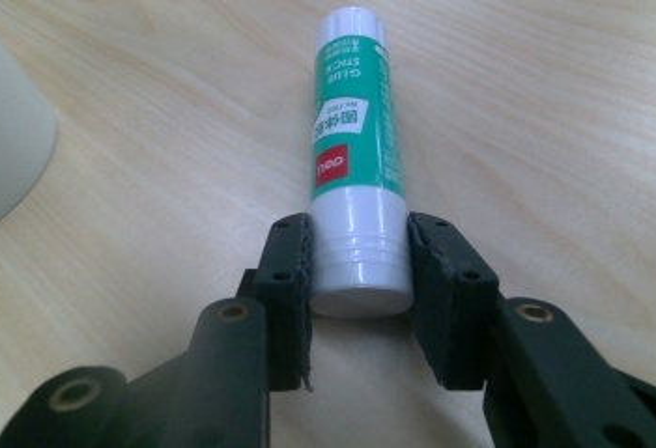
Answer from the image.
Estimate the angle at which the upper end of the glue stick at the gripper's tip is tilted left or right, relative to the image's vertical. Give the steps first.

Ends: upper x=349, y=7; lower x=365, y=316
Result: 3 degrees left

